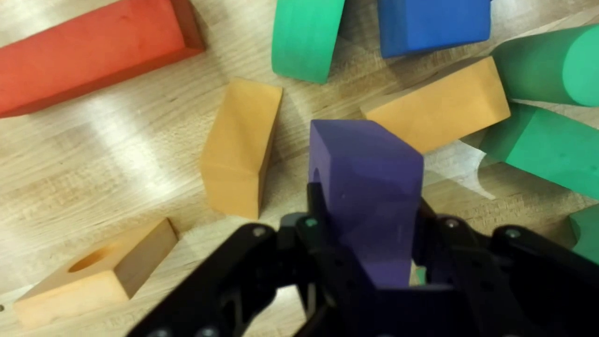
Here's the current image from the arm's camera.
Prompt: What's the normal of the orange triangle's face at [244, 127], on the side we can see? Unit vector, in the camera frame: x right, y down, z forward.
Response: x=0.08, y=-0.45, z=-0.89

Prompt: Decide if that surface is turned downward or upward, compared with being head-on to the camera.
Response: upward

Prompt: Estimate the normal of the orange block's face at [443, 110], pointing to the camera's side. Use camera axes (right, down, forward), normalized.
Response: x=-0.10, y=0.24, z=-0.97

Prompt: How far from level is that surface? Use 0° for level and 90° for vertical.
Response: 2 degrees

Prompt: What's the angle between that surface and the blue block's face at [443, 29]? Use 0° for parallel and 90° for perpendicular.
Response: 3 degrees

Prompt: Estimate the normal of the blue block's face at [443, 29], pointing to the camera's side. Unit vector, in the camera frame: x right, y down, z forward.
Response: x=-0.15, y=0.25, z=-0.96

